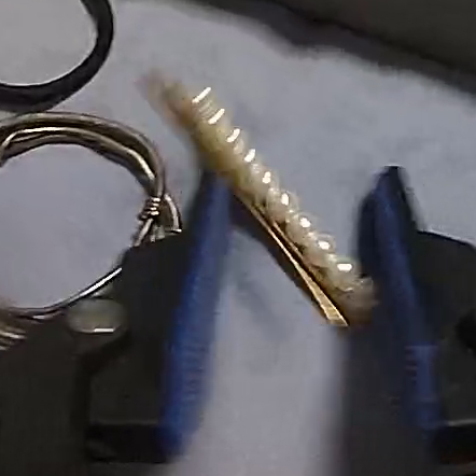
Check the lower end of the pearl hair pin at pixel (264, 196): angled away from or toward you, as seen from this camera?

toward me

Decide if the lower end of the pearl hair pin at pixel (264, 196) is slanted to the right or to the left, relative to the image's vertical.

to the right

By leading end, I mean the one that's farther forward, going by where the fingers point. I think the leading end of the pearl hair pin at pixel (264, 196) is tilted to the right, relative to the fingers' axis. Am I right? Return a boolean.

false

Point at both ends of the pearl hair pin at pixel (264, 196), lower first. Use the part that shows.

(364, 317) and (167, 71)

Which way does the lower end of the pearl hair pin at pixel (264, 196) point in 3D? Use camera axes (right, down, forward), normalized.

x=0.57, y=0.76, z=-0.31

